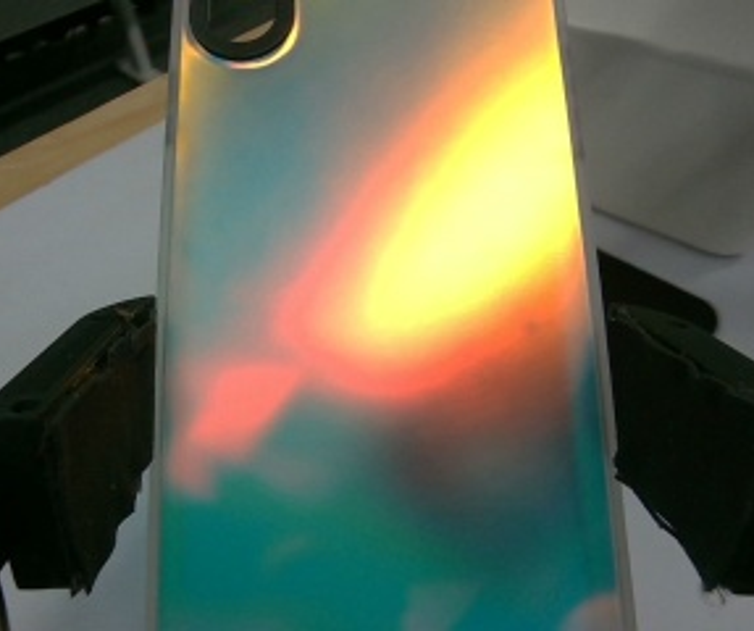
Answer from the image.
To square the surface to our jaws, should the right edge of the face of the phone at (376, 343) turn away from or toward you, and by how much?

0 deg

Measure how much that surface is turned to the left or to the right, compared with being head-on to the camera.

5 deg right

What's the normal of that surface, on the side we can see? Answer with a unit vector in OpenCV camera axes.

(0.09, -0.12, -0.99)

